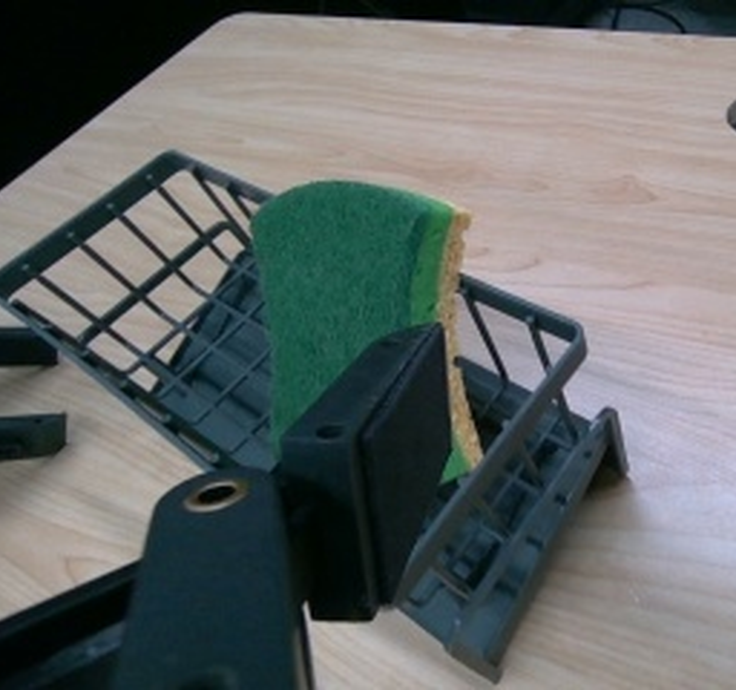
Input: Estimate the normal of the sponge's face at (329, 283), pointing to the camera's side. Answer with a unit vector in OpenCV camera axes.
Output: (-0.74, 0.08, -0.67)
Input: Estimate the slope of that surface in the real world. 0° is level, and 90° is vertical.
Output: 43°
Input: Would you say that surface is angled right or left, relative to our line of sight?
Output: Left
